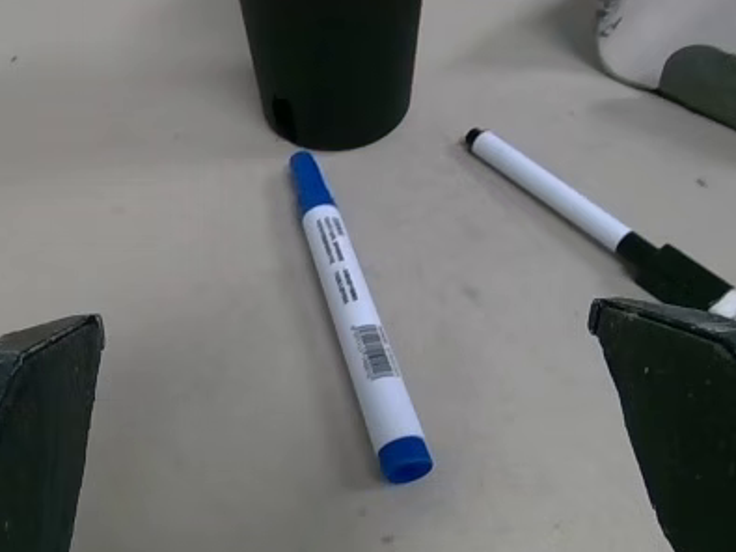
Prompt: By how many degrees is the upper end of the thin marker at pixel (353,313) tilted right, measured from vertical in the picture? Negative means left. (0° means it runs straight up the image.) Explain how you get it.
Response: Ends: upper (296,153); lower (412,480)
Result: -19

